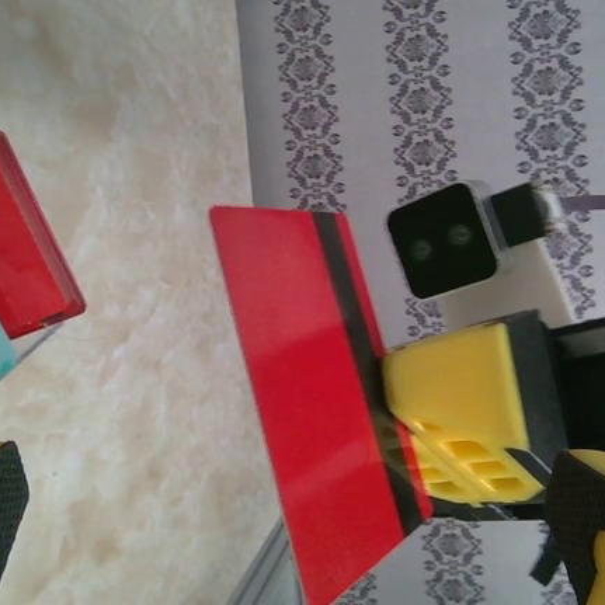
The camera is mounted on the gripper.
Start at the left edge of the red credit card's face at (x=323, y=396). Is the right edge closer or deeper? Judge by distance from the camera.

Deeper

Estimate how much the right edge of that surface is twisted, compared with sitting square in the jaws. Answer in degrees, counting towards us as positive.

-50

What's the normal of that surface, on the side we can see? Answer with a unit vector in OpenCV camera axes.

x=0.78, y=-0.20, z=-0.59

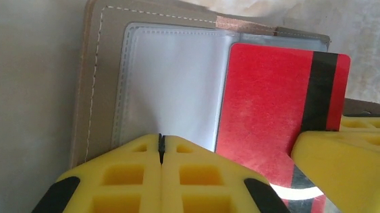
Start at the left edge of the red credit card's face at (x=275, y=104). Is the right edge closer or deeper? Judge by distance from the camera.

Deeper

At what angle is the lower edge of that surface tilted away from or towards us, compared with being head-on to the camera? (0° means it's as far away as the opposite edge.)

18 degrees away from us

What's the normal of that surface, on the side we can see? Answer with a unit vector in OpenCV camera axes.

x=0.07, y=0.31, z=-0.95

